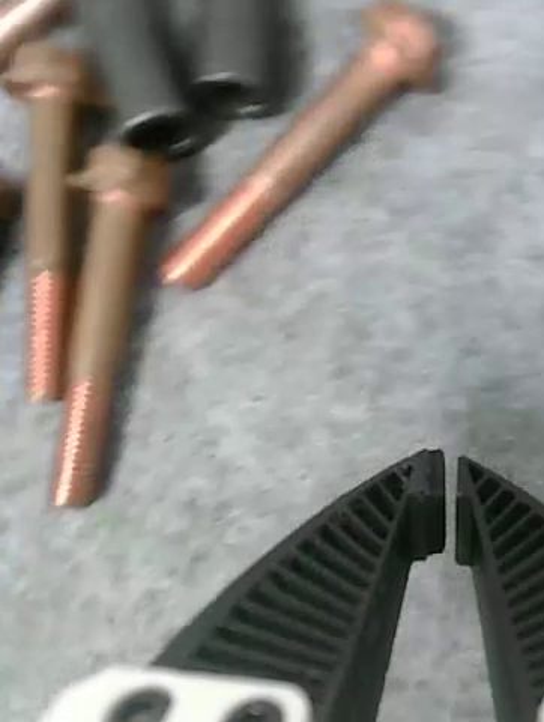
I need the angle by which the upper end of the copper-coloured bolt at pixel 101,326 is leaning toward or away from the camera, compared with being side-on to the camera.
Toward the camera by 5°

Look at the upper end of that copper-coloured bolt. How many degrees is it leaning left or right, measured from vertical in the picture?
Right by 9°

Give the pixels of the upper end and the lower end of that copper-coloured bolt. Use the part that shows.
131,148 and 71,506

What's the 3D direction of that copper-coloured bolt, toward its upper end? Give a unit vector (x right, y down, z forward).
x=0.17, y=-0.98, z=-0.09

